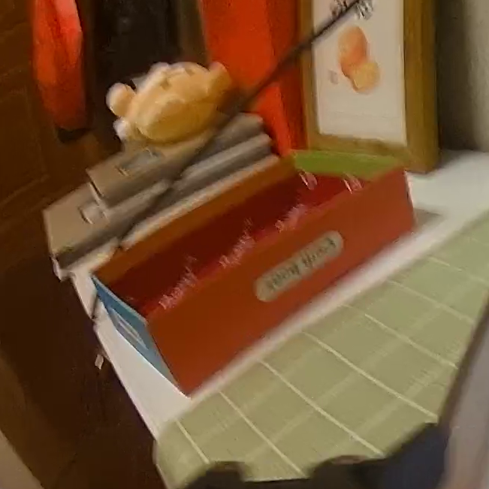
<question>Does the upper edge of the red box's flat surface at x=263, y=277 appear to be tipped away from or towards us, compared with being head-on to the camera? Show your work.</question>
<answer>Normal (right, down, forward): x=0.47, y=0.13, z=-0.87
Result: towards us</answer>
